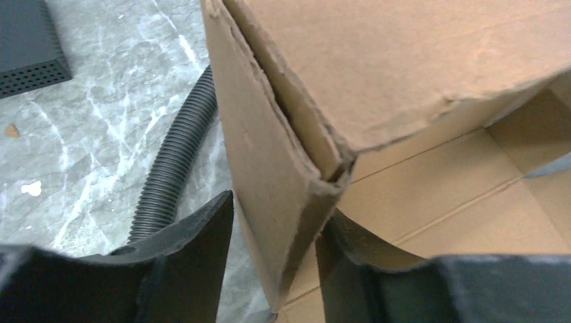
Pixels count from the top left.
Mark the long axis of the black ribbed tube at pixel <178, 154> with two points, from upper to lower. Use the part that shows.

<216, 69> and <138, 245>

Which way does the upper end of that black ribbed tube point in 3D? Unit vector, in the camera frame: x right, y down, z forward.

(0.25, -0.89, 0.39)

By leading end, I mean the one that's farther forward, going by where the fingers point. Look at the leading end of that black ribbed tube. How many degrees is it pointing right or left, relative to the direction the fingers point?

14 degrees right.

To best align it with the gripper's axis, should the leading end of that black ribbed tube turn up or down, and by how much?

Turn it 16 degrees down.

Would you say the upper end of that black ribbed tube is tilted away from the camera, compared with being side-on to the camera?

Yes.

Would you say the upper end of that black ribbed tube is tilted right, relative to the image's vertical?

Yes.

